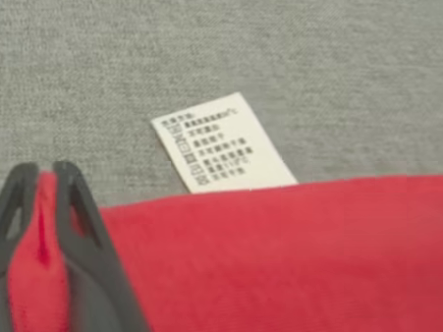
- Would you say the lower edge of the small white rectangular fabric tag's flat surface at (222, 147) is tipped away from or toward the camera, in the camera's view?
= toward
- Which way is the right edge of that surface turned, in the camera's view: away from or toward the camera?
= away
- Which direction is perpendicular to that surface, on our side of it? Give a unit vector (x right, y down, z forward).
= [0.34, -0.59, -0.73]
